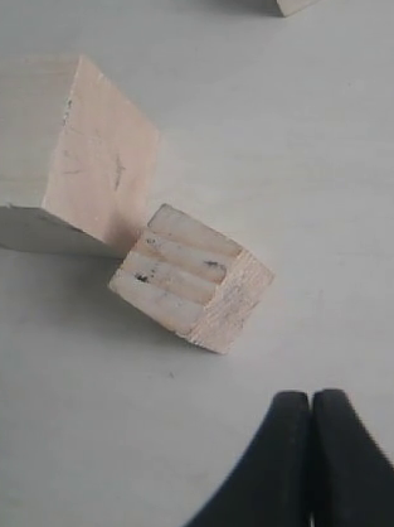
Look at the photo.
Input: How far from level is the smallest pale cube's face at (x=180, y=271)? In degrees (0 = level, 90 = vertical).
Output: 1 degree
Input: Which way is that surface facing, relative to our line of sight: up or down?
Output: Up
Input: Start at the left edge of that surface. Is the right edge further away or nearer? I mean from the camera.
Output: Nearer
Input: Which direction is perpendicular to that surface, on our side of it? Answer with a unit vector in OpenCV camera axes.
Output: x=-0.42, y=-0.28, z=-0.86
